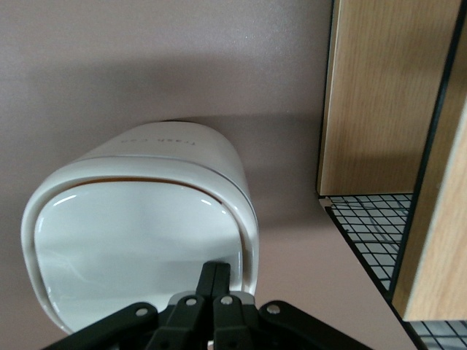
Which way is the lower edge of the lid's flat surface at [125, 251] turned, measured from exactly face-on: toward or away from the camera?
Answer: away from the camera
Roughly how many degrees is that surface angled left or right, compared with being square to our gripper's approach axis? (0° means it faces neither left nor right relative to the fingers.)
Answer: right by 1°
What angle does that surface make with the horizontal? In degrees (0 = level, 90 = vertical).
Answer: 2°
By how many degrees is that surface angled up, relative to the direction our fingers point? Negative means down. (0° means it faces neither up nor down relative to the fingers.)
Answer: -13
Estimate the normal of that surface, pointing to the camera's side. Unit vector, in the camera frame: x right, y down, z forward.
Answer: (0.00, 0.35, -0.94)
